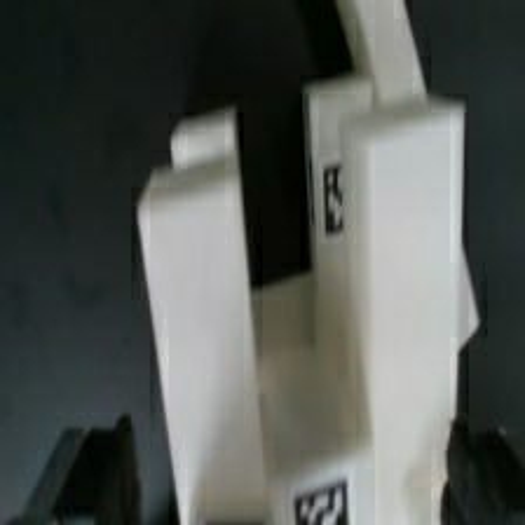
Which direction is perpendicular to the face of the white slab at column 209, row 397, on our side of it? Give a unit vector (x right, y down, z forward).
x=0.06, y=0.24, z=-0.97
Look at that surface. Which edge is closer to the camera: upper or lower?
Upper.
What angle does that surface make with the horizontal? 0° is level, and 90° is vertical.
5°.
